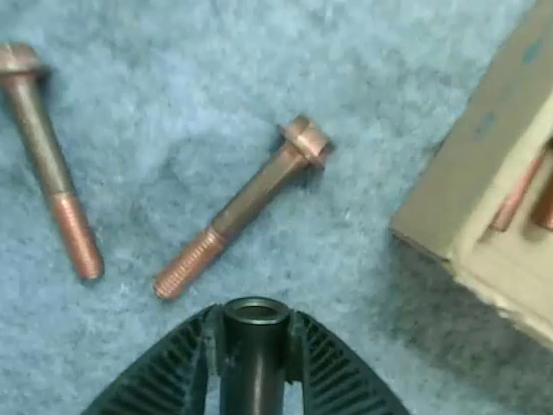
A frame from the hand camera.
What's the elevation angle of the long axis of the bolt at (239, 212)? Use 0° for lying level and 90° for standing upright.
5 degrees.
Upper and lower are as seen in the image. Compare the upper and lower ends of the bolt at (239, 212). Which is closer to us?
Upper.
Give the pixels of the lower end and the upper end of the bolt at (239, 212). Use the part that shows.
(159, 296) and (317, 128)
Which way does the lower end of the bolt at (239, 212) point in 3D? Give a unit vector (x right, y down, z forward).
x=-0.69, y=0.72, z=0.12
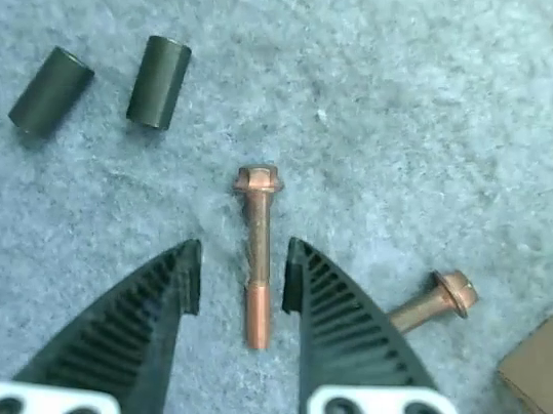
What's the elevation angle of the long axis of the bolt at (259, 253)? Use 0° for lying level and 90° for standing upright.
6 degrees.
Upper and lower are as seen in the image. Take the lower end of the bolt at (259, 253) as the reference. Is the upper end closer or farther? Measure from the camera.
Closer.
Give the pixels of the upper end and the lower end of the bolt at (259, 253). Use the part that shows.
(259, 165) and (259, 348)
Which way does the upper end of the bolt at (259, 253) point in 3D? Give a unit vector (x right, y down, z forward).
x=0.01, y=-0.98, z=-0.22
